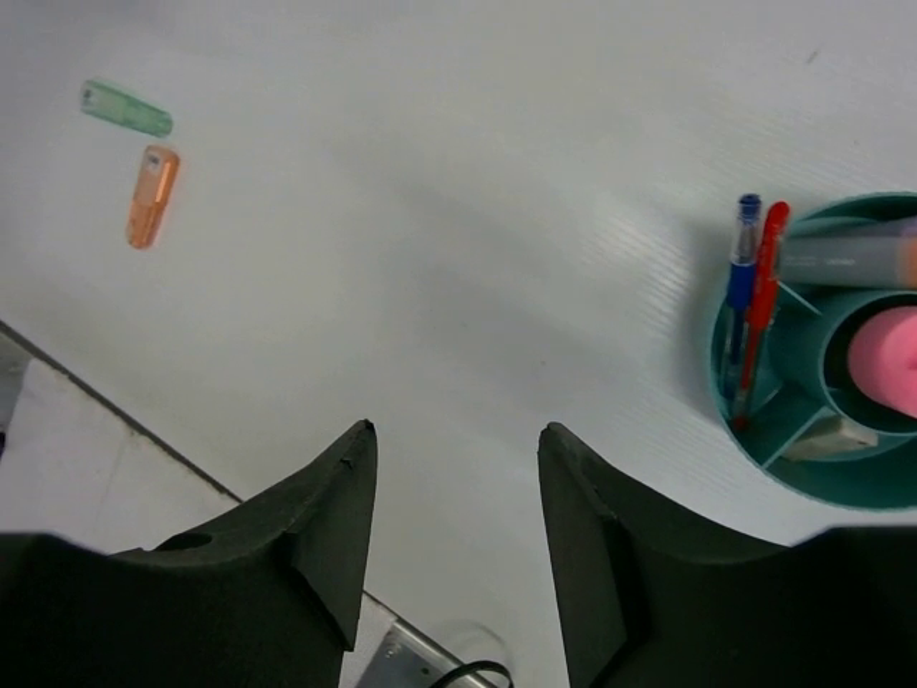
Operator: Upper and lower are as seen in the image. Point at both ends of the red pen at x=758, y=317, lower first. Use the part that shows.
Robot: x=739, y=429 and x=778, y=201
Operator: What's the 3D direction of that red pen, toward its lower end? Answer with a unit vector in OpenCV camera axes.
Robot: x=0.25, y=0.69, z=0.68
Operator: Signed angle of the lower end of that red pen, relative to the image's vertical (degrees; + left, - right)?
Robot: 10
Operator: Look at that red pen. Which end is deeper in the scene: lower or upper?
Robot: The lower end.
